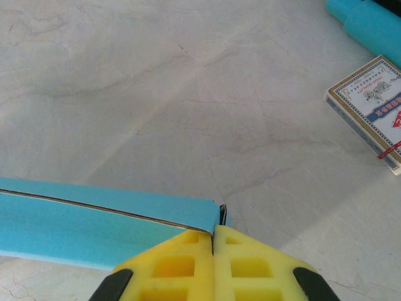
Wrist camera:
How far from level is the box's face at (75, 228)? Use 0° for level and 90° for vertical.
18°
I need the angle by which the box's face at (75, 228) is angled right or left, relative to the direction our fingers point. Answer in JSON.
{"direction": "left", "degrees": 13}
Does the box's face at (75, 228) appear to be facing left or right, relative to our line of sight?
left
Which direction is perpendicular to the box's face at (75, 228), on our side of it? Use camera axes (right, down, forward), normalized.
(-0.23, -0.01, -0.97)
